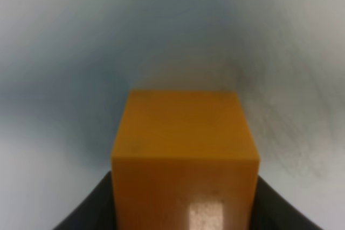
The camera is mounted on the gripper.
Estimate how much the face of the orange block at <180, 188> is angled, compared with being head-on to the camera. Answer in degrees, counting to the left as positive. -3
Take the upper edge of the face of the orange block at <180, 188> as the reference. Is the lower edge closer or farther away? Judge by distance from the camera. farther away
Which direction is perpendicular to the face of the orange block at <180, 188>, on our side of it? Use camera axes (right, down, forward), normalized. (0.02, 0.37, -0.93)
